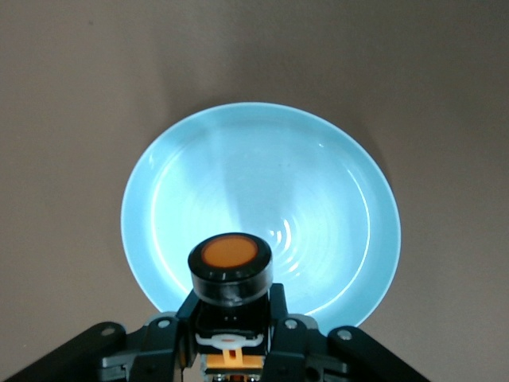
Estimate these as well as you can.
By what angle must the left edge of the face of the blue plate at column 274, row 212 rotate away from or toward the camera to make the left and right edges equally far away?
turn it toward the camera by 4 deg
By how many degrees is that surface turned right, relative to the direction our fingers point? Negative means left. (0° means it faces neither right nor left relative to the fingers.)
-7
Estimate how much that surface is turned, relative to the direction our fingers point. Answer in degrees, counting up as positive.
-13
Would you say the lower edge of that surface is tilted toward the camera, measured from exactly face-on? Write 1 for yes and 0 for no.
0
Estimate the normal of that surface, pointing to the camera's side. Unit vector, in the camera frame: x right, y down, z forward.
(-0.12, 0.30, -0.94)
